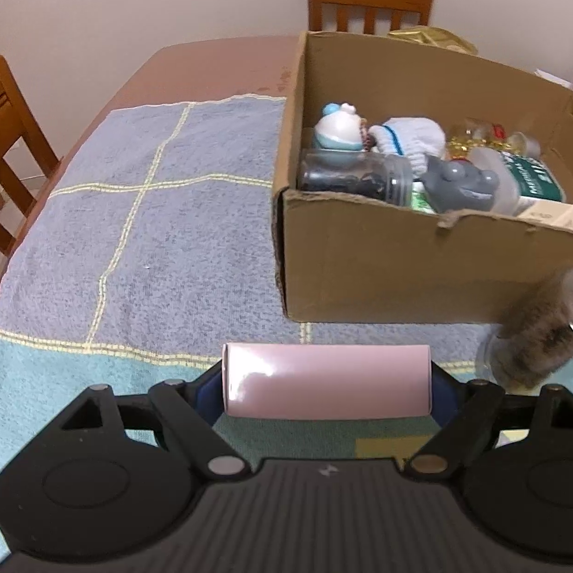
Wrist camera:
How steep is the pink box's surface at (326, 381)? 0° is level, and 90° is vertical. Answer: 19°
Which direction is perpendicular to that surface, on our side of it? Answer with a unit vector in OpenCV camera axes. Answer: x=-0.04, y=-0.22, z=-0.98
